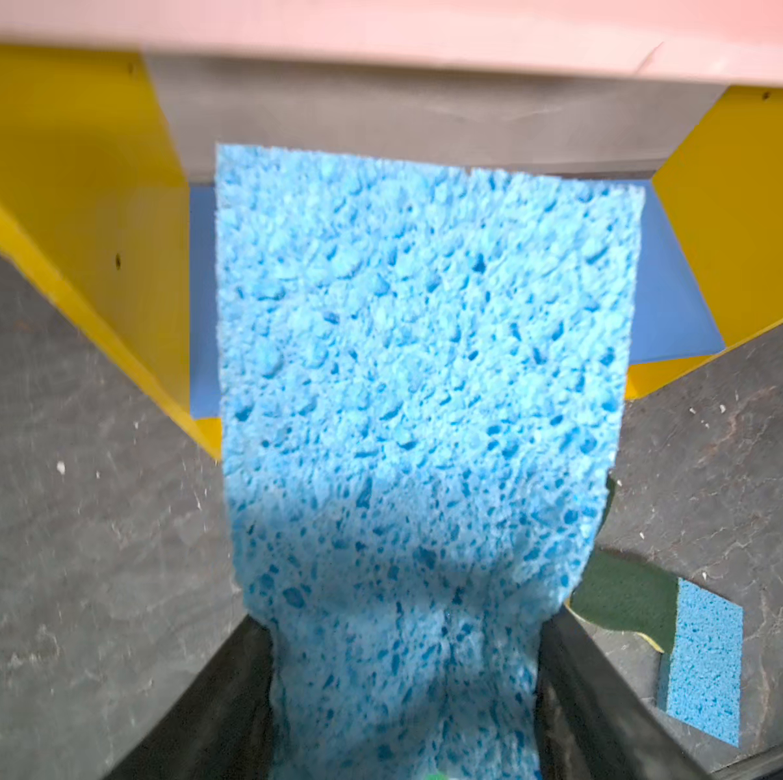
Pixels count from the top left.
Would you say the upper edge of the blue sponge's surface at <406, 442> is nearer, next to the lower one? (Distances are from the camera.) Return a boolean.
true
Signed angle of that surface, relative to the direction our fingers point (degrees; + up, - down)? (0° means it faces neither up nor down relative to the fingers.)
19
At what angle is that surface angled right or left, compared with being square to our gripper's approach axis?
right by 2°
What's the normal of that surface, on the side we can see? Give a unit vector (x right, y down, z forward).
(0.00, 0.17, -0.99)
